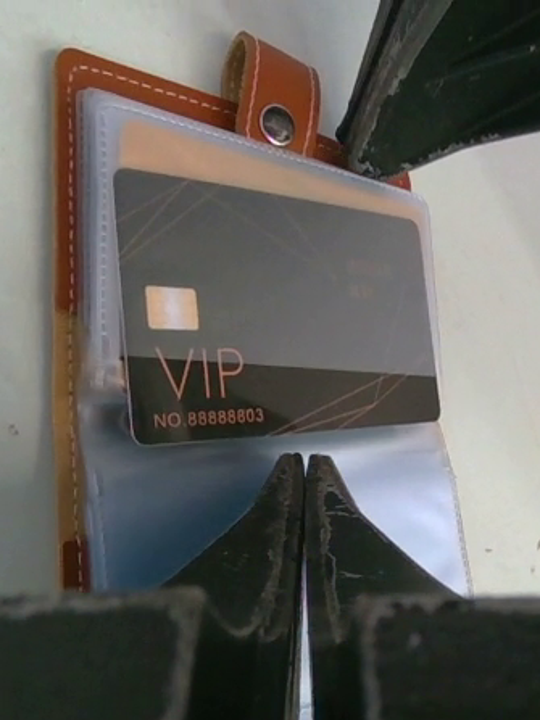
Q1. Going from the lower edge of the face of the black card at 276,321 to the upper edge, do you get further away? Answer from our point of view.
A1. yes

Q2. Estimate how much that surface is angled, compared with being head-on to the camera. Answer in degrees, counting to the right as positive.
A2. 35

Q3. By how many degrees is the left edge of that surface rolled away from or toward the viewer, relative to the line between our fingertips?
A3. toward by 37 degrees

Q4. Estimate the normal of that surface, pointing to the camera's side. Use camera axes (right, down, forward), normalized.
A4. (0.55, -0.17, -0.82)

